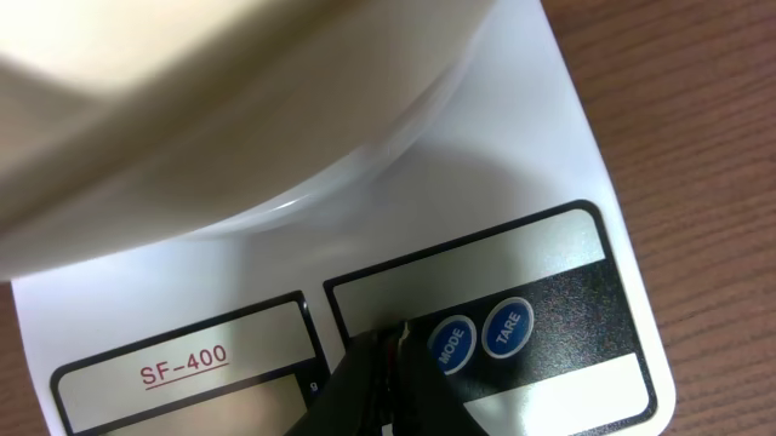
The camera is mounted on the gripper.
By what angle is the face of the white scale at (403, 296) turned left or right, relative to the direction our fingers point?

2° left

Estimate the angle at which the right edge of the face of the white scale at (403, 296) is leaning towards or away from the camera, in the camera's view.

0°

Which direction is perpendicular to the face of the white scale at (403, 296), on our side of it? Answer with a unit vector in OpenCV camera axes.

x=-0.04, y=-0.01, z=-1.00

